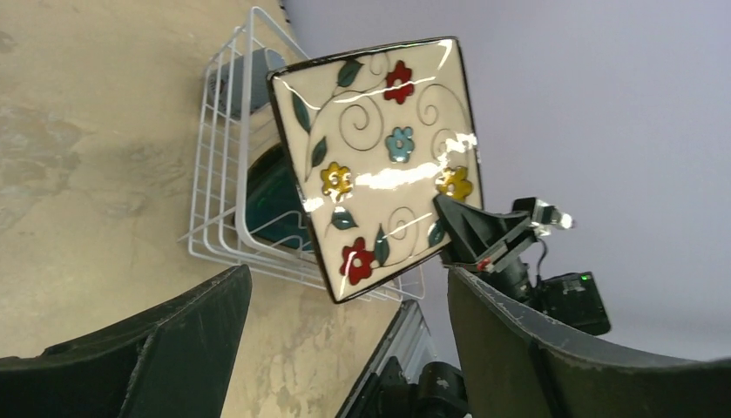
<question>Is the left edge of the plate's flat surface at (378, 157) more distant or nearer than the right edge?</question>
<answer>Nearer</answer>
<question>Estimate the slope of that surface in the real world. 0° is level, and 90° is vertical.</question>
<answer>37°</answer>
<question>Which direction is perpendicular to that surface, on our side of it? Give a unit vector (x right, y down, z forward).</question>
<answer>x=0.57, y=0.13, z=-0.81</answer>
